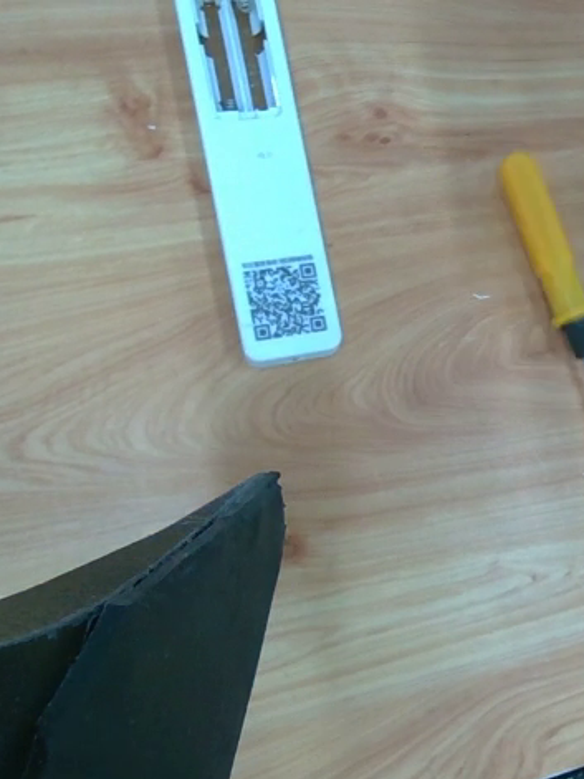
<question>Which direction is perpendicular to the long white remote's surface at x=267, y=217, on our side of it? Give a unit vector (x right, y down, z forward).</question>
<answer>[0.05, -0.11, -0.99]</answer>
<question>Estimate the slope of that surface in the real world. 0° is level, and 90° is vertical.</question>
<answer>2°</answer>
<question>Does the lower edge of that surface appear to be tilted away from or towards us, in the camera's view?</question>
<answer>towards</answer>
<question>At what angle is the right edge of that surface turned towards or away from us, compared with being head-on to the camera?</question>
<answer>away by 2°</answer>
